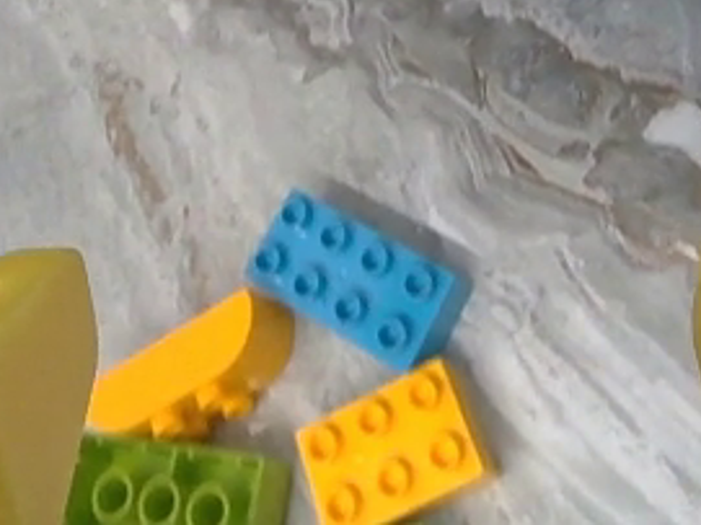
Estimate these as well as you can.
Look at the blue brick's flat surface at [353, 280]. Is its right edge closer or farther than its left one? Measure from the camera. Closer
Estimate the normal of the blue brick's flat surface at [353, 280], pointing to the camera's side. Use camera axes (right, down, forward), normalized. [-0.35, -0.26, -0.90]
